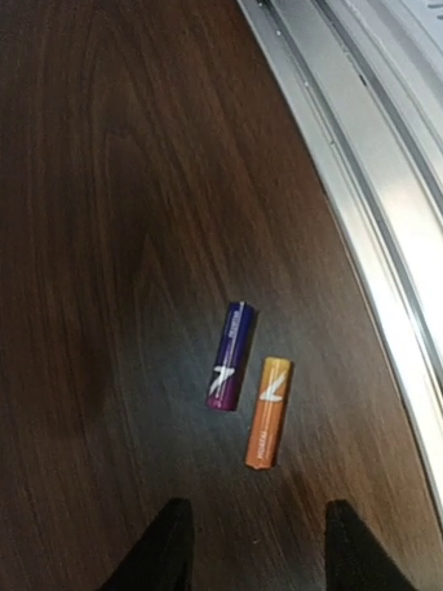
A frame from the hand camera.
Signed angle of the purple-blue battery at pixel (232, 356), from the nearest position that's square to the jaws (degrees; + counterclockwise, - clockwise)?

-15

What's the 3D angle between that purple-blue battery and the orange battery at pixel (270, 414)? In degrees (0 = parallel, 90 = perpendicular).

3 degrees

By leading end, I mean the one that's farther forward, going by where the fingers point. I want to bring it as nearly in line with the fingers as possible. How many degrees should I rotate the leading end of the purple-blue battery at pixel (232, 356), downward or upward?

turn it downward by 54 degrees

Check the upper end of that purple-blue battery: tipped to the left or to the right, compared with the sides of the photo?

to the right

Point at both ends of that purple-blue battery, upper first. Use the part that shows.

(245, 302) and (220, 410)

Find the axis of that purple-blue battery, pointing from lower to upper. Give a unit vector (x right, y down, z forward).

[0.23, -0.96, 0.18]

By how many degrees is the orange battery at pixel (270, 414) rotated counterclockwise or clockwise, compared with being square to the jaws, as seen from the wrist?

clockwise by 12 degrees

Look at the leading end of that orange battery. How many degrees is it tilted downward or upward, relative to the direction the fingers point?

upward by 55 degrees

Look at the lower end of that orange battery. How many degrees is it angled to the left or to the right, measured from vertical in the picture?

to the left by 10 degrees

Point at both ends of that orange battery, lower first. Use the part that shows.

(259, 469) and (280, 358)

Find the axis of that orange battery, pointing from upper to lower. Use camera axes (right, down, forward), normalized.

[-0.19, 0.97, -0.17]

